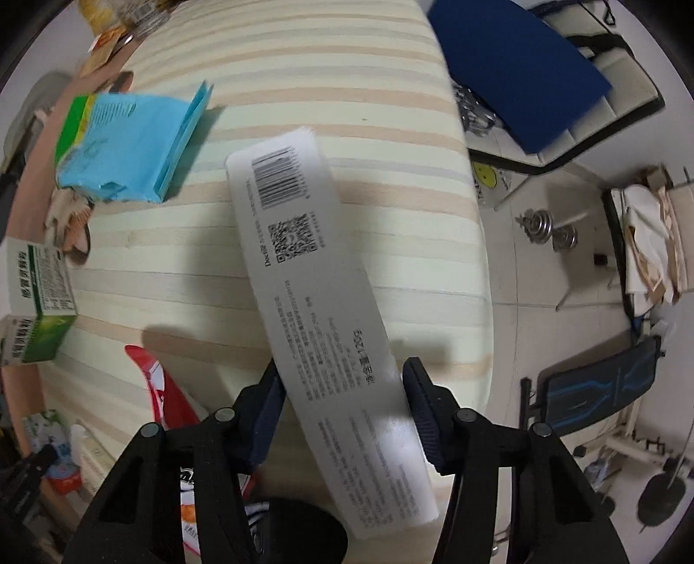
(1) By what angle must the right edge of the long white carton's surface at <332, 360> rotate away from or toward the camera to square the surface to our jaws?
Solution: Turn it 2° away from the camera.
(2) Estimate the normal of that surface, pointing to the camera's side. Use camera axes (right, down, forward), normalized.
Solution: [-0.01, -0.16, -0.99]
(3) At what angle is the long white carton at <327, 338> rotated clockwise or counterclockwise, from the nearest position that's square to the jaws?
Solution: 18° counterclockwise.
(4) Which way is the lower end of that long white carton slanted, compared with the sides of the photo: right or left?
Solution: Right.
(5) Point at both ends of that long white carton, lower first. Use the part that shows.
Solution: <392, 535> and <274, 135>
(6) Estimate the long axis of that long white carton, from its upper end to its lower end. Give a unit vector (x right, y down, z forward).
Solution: [0.28, 0.95, -0.16]
